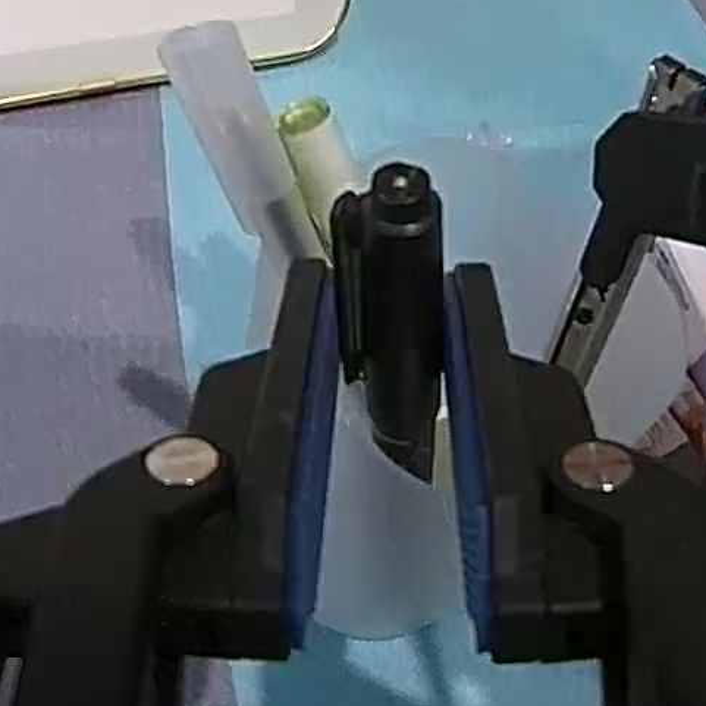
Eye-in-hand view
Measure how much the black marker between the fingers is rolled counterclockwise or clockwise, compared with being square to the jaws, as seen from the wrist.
3° counterclockwise

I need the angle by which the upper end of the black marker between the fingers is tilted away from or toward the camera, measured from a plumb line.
17° away from the camera

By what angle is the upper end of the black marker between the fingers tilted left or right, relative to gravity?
22° left

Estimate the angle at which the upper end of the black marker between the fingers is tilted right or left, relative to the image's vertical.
2° left

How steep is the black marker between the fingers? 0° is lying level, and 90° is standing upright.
63°

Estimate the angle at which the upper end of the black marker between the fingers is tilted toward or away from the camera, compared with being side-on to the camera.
35° toward the camera

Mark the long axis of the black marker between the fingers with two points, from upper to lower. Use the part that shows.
[395, 163] and [409, 481]

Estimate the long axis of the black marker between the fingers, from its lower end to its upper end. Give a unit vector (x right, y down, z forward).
x=-0.06, y=-0.81, z=-0.59

